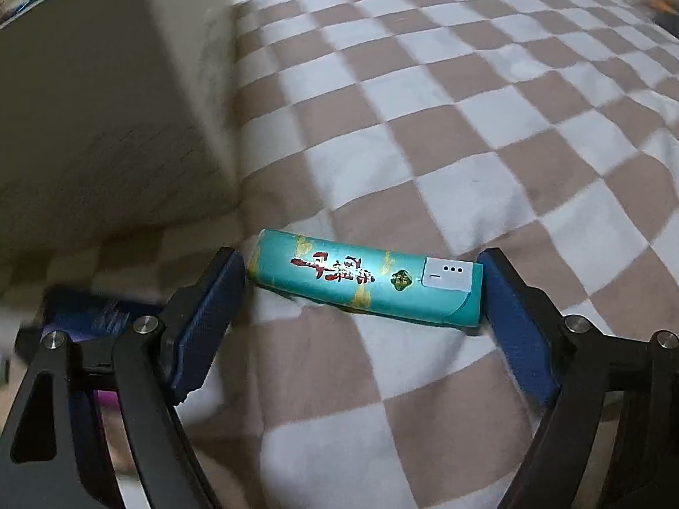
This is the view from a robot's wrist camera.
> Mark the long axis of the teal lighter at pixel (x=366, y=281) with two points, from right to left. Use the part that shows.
(x=483, y=299) and (x=250, y=253)
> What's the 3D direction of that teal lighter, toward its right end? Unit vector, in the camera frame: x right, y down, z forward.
x=0.95, y=0.19, z=-0.25
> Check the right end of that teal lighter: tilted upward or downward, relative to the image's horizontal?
downward
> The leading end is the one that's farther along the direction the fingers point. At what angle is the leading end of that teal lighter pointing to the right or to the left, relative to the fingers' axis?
to the left by 75 degrees
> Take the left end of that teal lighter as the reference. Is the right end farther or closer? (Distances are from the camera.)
closer
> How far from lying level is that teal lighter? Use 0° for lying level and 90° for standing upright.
2 degrees
